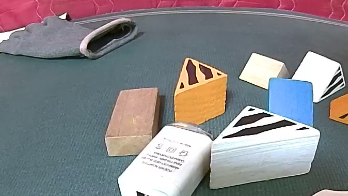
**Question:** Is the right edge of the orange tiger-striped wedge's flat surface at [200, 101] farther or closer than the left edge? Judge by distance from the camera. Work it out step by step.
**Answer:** Normal (right, down, forward): (0.60, 0.36, -0.71)
Result: farther

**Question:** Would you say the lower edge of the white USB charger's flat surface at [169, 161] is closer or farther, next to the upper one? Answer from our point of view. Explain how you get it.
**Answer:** Normal (right, down, forward): (-0.07, -0.84, -0.54)
Result: closer

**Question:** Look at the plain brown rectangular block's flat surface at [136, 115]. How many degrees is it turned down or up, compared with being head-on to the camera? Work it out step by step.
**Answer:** Normal (right, down, forward): (-0.07, -0.87, -0.48)
Result: 59° up

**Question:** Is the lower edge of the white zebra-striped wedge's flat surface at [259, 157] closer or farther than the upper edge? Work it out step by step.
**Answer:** Normal (right, down, forward): (0.18, 0.41, -0.89)
Result: farther

